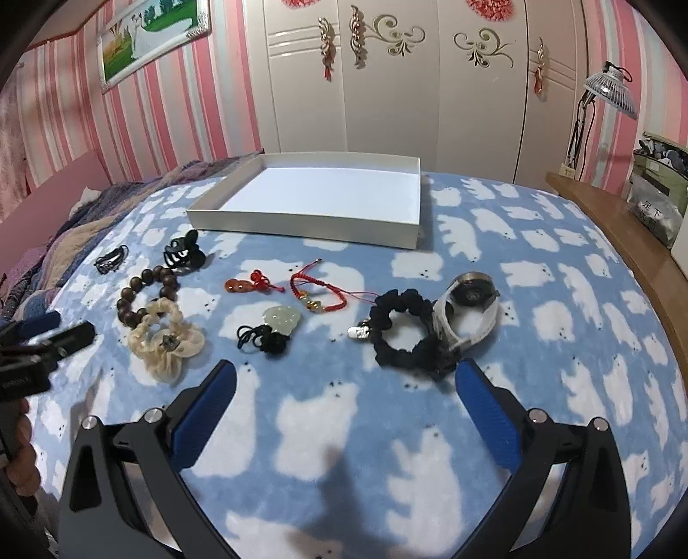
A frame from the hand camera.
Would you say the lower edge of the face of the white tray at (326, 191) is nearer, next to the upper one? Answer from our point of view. yes
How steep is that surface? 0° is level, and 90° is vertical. 1°
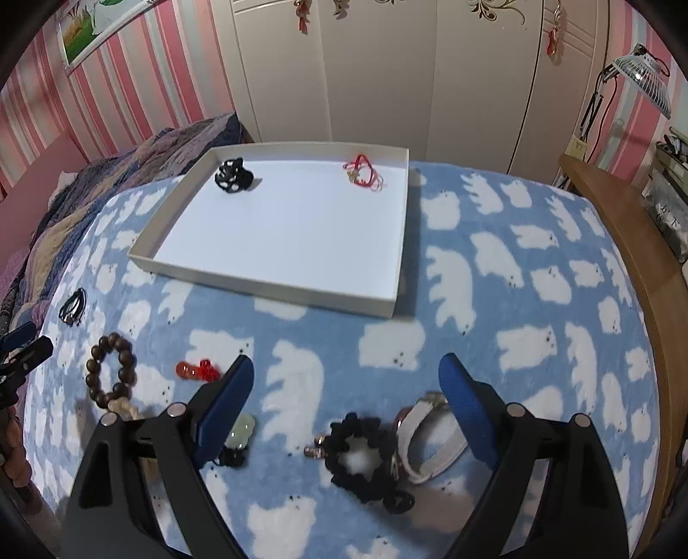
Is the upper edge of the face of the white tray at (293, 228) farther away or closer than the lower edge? farther away
